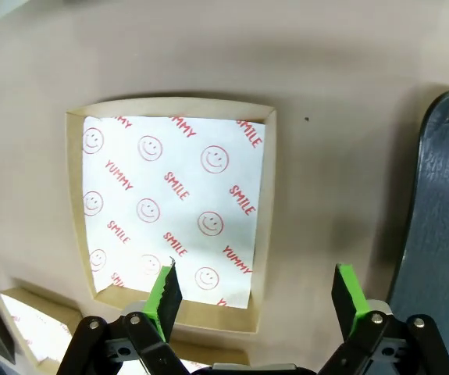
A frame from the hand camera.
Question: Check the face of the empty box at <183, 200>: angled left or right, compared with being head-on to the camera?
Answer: Left

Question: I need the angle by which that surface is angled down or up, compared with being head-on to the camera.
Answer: Down by 18 degrees

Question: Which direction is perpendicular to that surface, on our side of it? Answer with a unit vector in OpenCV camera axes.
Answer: (-0.19, 0.26, -0.95)

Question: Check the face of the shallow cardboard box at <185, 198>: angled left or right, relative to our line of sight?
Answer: Left

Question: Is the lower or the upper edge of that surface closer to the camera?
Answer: Upper

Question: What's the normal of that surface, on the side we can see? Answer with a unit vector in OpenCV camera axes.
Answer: (-0.19, 0.25, -0.95)

